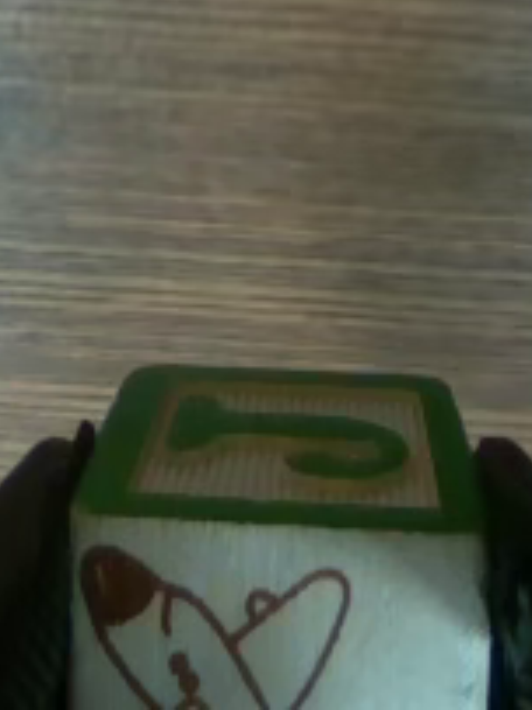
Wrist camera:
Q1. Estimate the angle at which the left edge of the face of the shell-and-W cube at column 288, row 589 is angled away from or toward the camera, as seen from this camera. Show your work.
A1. Normal (right, down, forward): (-0.01, 0.35, -0.94)
Result: 0 degrees

